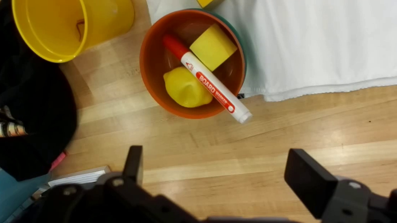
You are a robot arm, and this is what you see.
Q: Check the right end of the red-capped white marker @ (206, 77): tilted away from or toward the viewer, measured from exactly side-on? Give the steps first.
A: Ends: right (248, 119); left (164, 36)
Axis, left to right (right, down, forward): (0.63, 0.69, -0.35)
Result: toward
